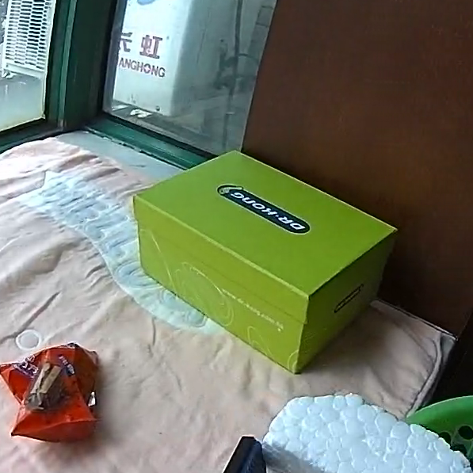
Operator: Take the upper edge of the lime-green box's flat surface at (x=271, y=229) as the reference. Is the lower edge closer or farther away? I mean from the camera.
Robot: closer
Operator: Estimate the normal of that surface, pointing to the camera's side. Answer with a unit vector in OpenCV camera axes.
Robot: x=0.04, y=-0.82, z=-0.57
